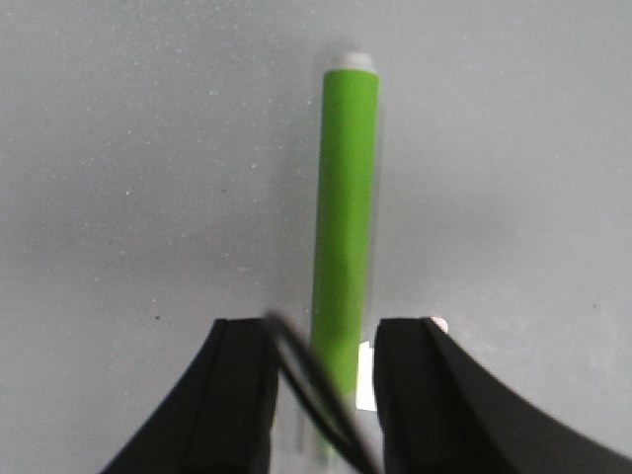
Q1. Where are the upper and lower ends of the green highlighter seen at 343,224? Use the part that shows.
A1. 353,52 and 333,394

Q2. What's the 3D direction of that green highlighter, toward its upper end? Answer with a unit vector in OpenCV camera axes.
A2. (0.05, -0.98, -0.17)

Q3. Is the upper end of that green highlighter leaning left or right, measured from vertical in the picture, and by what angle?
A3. Right by 3 deg.

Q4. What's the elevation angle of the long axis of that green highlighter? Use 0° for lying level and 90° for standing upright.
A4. 3 deg.

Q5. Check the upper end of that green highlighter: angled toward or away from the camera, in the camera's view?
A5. Toward the camera.

